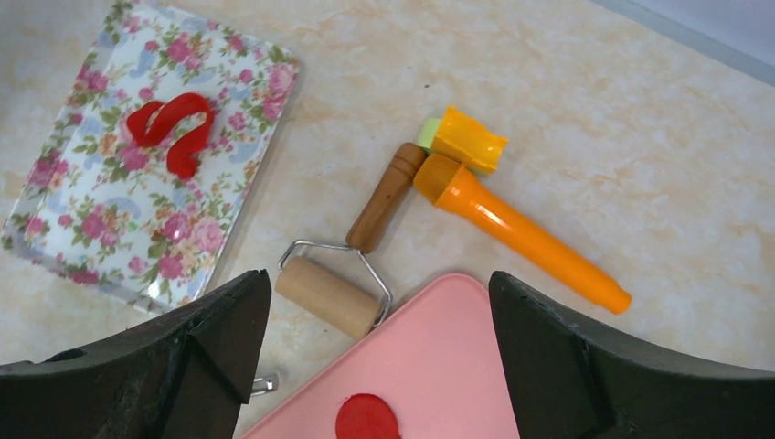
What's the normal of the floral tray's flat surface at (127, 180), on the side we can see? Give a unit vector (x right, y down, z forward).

[-0.02, -0.12, -0.99]

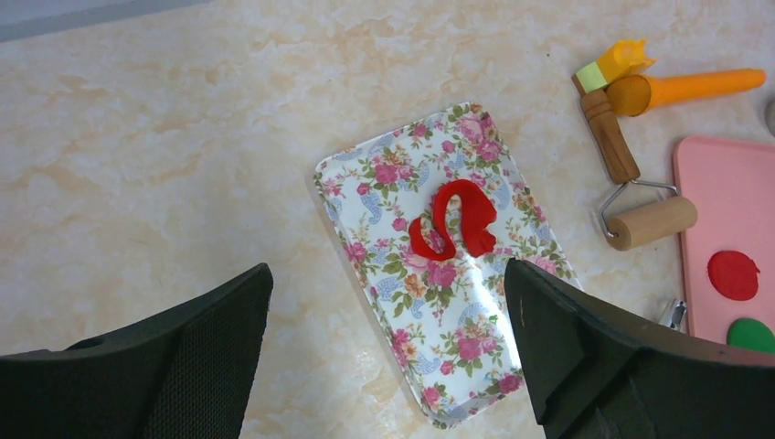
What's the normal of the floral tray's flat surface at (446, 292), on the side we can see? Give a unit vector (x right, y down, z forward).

[0.12, -0.20, -0.97]

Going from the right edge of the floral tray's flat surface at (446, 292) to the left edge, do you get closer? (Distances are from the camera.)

Yes.

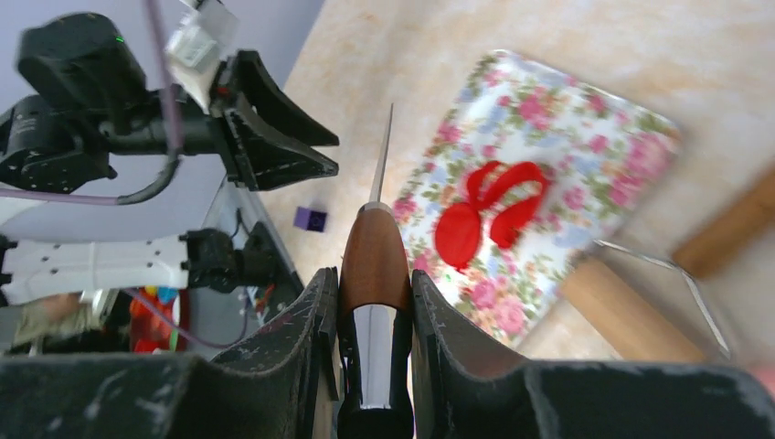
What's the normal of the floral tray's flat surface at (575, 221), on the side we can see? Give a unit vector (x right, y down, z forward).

[-0.67, -0.14, -0.72]

